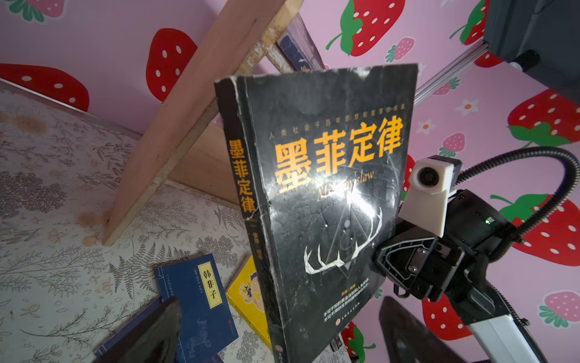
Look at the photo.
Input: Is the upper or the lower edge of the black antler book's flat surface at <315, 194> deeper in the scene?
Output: lower
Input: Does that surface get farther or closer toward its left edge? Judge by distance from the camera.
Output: closer
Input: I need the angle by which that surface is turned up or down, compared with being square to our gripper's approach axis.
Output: up by 10 degrees
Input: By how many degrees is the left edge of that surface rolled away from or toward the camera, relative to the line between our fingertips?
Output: toward by 33 degrees
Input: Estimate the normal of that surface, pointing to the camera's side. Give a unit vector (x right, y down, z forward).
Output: (0.58, 0.21, -0.78)
